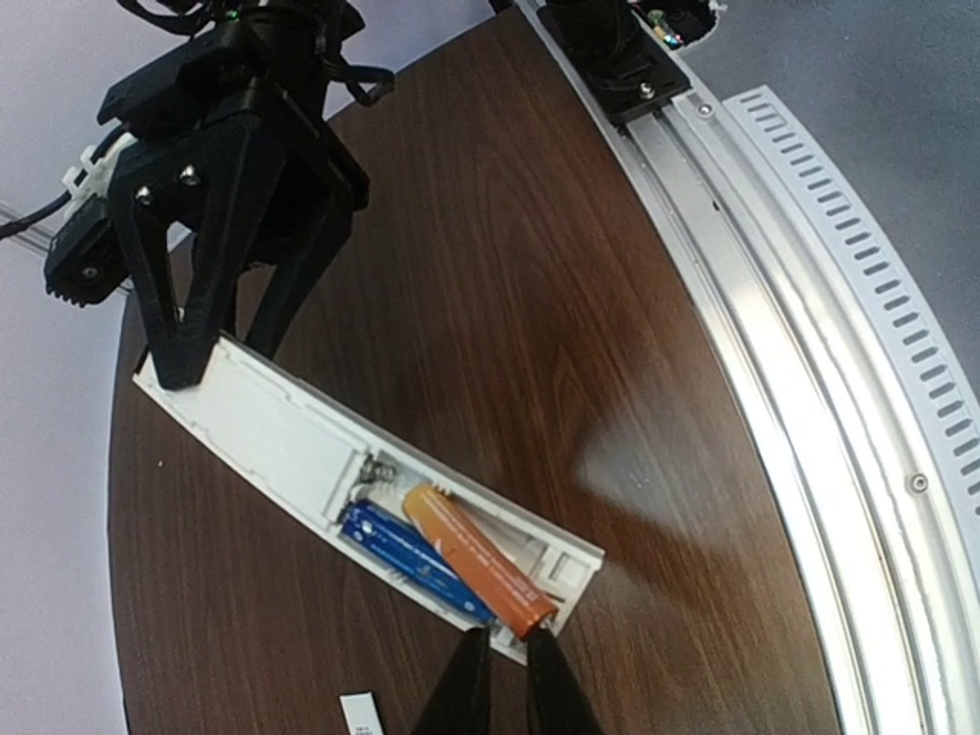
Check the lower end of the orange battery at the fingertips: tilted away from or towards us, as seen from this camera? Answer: Towards us
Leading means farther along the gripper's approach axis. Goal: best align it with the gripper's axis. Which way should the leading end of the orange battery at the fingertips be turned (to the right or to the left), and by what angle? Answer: Turn it to the right by 44°
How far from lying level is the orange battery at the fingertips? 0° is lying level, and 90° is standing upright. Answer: 1°
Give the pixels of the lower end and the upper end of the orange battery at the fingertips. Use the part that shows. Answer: <541, 626> and <413, 488>
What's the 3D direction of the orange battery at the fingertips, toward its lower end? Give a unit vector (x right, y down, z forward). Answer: x=0.64, y=0.53, z=-0.56
